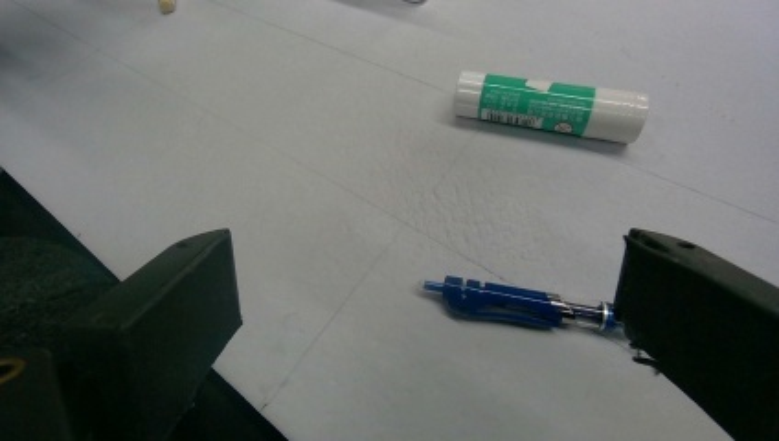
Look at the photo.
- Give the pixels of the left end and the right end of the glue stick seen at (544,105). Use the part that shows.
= (456,92) and (645,120)
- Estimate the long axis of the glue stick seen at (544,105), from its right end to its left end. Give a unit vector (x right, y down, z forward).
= [-0.94, -0.23, 0.26]
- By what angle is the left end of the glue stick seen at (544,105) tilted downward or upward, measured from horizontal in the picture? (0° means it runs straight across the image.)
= 9° upward.
